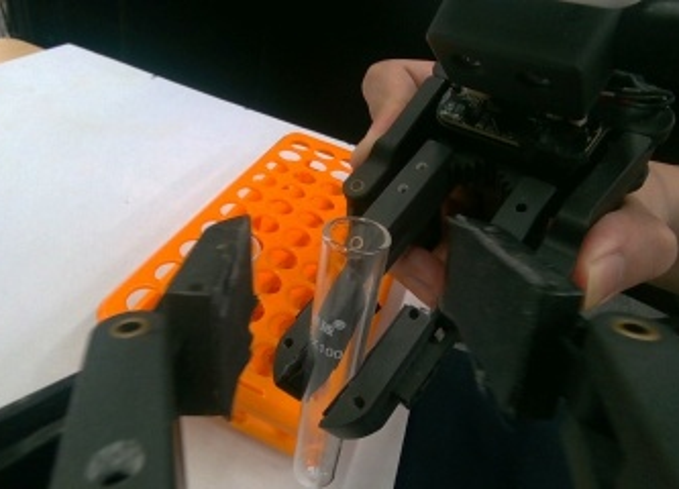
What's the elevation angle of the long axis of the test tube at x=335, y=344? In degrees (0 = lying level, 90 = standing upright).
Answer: 78 deg
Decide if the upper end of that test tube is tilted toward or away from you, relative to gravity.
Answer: away
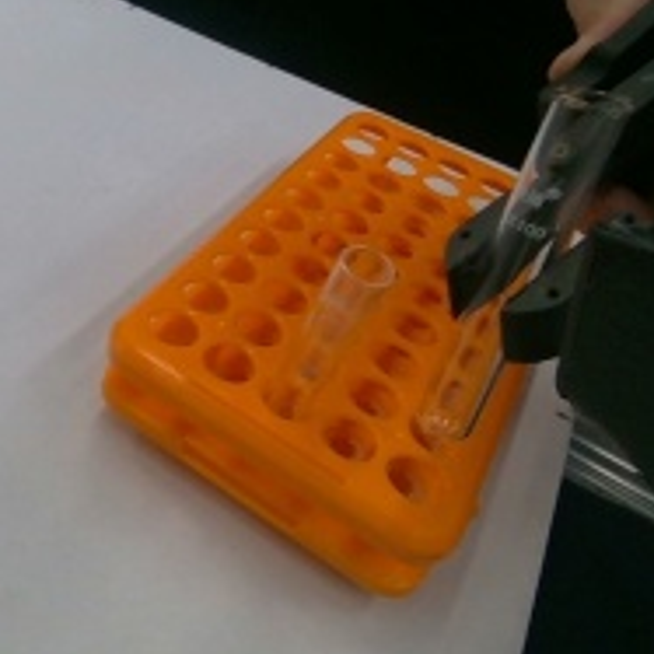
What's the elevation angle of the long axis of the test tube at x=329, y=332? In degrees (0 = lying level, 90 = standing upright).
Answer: 80 deg
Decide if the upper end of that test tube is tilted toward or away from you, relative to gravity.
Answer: toward
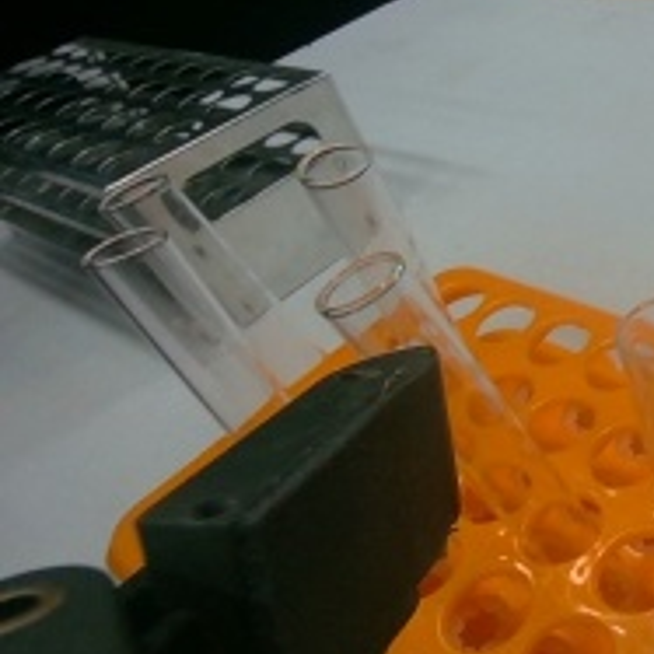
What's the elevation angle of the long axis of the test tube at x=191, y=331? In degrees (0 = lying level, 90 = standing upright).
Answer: 84 deg
